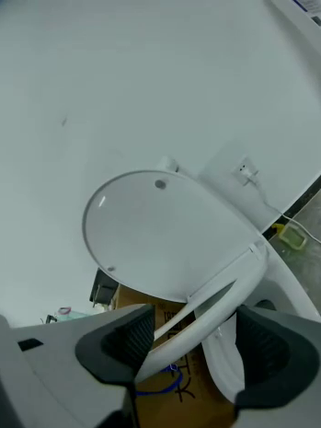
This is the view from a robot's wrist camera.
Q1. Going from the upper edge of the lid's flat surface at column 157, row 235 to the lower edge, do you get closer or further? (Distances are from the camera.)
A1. further

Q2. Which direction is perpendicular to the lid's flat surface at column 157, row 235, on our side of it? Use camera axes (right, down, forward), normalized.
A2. x=-0.08, y=0.46, z=-0.89

